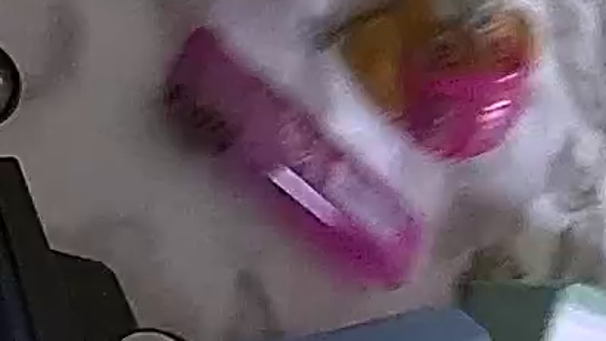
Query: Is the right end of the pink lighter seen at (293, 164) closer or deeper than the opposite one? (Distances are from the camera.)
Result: Deeper
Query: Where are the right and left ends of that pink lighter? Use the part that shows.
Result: (411, 272) and (172, 57)
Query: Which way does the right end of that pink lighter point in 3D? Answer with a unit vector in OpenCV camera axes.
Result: (0.60, 0.52, 0.61)
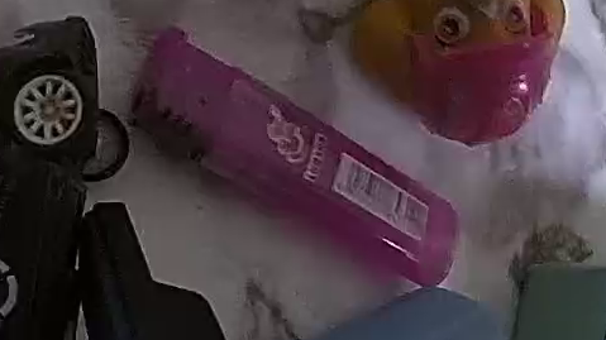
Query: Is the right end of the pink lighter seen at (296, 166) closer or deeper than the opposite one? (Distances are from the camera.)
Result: Deeper
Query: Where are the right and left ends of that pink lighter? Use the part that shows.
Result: (453, 265) and (137, 67)
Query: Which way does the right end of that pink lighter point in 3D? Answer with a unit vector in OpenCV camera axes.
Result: (0.74, 0.46, 0.48)
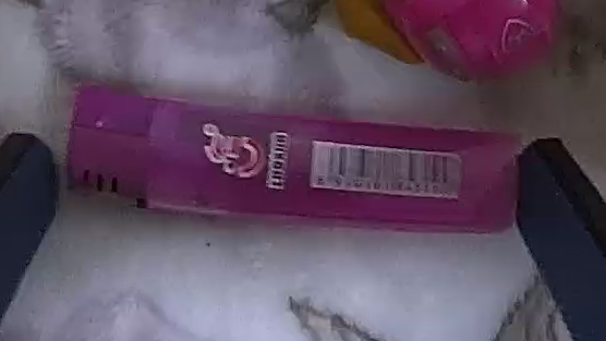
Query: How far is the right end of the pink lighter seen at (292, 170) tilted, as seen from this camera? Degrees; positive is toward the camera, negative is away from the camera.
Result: -5
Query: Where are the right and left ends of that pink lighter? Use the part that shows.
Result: (519, 189) and (67, 135)
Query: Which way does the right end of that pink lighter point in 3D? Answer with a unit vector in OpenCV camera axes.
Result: (0.99, 0.12, 0.09)
